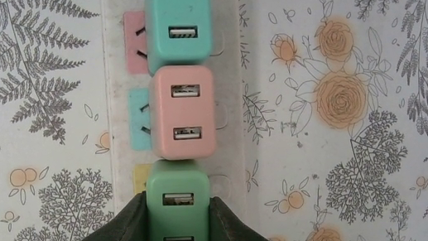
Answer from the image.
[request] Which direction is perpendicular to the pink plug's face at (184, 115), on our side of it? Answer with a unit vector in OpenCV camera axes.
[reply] x=0.22, y=-0.05, z=-0.97
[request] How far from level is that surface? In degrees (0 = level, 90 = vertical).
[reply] 1 degree
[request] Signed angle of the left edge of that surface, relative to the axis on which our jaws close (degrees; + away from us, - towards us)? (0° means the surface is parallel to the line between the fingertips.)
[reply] -7
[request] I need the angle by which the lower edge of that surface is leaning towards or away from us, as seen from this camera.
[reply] towards us by 4 degrees
